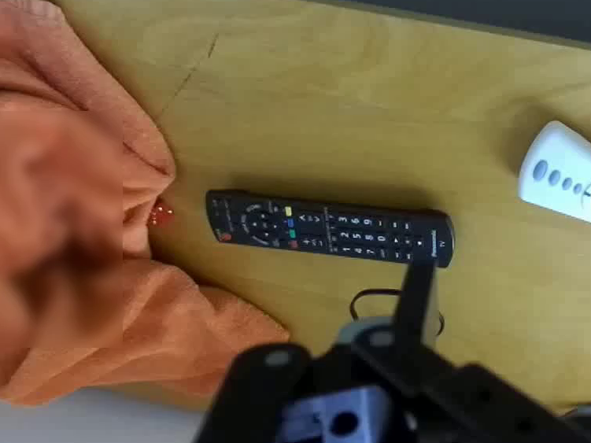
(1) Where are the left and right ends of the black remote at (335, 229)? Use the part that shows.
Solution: (203, 215) and (454, 242)
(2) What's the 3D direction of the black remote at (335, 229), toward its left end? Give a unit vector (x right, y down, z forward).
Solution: (-0.89, -0.10, 0.44)
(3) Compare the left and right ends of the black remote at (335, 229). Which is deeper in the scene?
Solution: Left
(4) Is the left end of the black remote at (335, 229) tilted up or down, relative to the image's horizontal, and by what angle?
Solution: Up by 6°
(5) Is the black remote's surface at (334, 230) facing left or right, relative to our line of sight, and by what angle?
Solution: Left by 26°
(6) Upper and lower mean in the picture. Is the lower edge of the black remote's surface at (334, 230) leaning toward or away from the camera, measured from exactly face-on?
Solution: Away
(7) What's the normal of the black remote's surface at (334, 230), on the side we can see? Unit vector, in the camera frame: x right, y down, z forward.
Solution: (-0.43, 0.49, -0.76)
